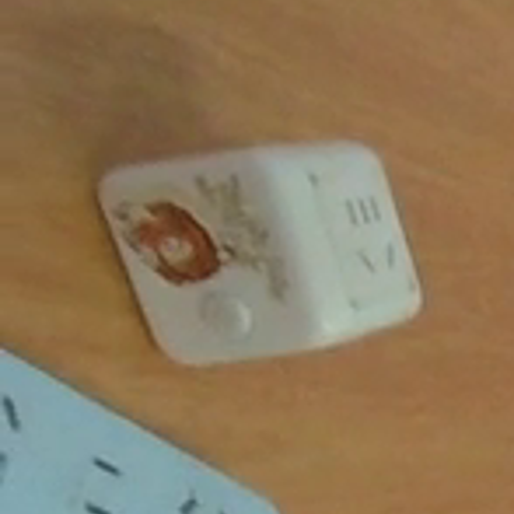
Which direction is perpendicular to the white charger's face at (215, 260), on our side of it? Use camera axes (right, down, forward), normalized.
[-0.53, 0.16, -0.83]

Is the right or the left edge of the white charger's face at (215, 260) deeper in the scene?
The left edge

